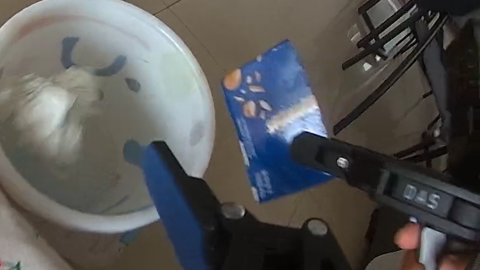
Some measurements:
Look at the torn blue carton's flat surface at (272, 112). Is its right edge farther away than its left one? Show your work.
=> Normal (right, down, forward): [-0.29, 0.03, -0.96]
Result: No
